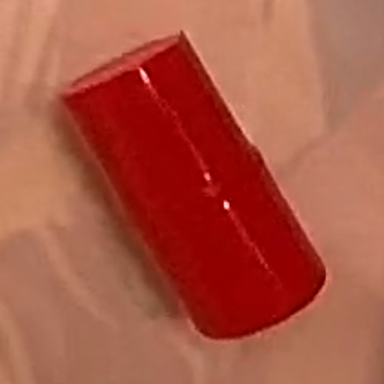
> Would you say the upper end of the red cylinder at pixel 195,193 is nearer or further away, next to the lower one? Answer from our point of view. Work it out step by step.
Ends: upper 122,56; lower 272,326
Axis, lower to upper (right, down, forward): x=-0.44, y=-0.86, z=-0.24
Result: nearer
